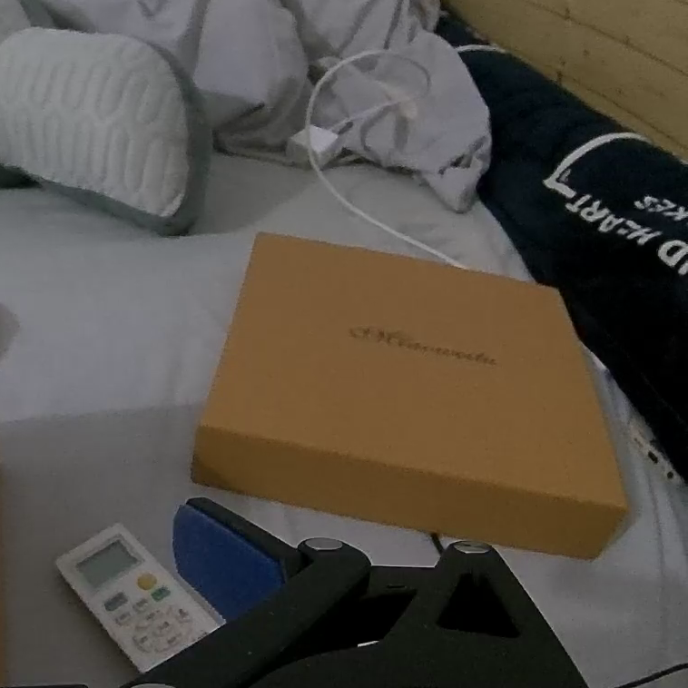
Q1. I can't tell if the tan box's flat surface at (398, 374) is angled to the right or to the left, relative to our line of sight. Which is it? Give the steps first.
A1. Normal (right, down, forward): [0.19, -0.79, -0.58]
Result: right

